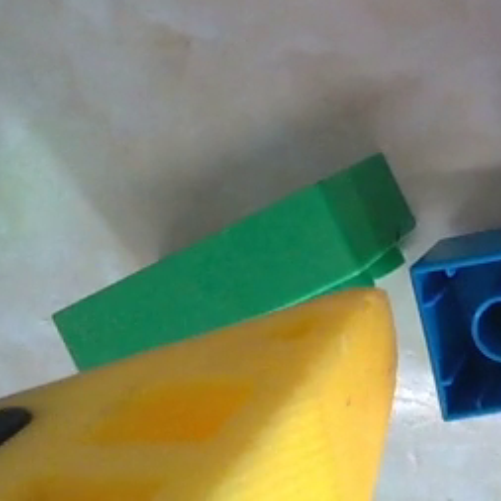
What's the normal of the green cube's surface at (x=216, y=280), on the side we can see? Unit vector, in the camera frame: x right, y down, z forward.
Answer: (-0.53, 0.23, -0.82)
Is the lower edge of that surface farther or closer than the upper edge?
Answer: farther
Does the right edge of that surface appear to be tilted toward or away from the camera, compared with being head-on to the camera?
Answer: toward
